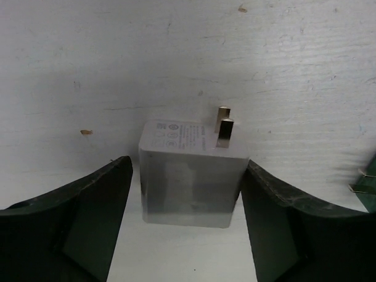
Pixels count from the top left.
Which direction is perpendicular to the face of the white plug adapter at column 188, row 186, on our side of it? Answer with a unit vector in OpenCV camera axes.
[-0.01, 0.55, -0.84]

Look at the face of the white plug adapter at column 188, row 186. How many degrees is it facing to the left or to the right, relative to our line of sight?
0 degrees

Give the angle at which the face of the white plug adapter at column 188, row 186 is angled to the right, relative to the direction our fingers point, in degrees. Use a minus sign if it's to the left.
1

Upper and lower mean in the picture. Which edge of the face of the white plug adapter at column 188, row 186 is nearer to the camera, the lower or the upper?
Upper

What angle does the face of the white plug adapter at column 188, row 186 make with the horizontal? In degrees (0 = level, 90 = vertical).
2 degrees

